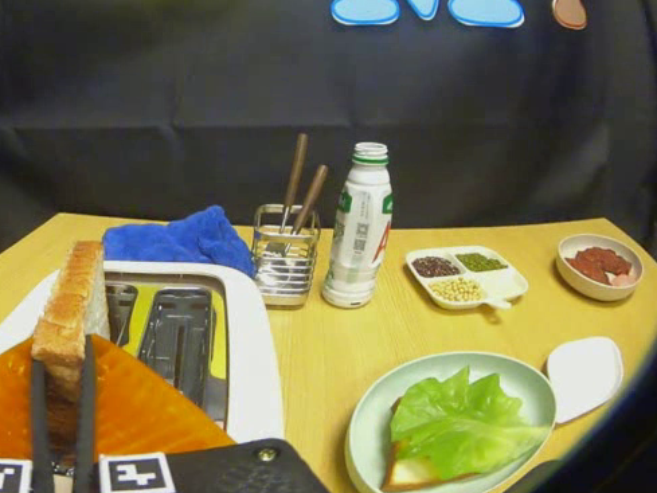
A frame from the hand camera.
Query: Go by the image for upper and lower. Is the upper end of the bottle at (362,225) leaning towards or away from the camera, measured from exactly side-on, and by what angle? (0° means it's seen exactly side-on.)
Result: towards by 17°
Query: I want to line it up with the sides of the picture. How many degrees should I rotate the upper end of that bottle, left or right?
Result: turn it left by 11°
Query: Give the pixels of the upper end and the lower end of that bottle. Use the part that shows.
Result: (373,142) and (342,307)
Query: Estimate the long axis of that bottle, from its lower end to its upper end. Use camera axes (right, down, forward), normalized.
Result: x=0.15, y=-0.93, z=-0.33
